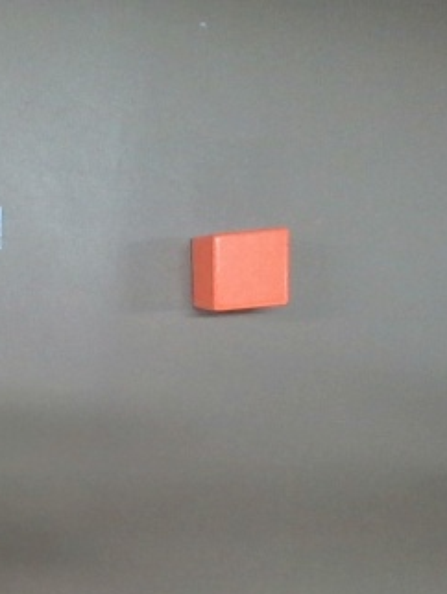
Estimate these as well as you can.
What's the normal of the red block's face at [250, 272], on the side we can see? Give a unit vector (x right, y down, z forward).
x=0.28, y=0.03, z=-0.96

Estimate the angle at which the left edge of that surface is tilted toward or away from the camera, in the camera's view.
18° toward.

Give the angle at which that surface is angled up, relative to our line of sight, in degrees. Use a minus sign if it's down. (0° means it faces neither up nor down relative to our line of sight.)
0

